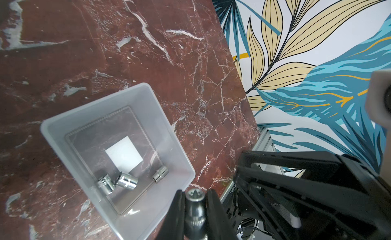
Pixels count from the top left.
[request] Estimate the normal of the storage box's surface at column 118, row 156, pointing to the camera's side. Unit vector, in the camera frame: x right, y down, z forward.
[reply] x=0.66, y=-0.19, z=-0.72
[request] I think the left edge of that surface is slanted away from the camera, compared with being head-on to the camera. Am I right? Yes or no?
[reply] No.
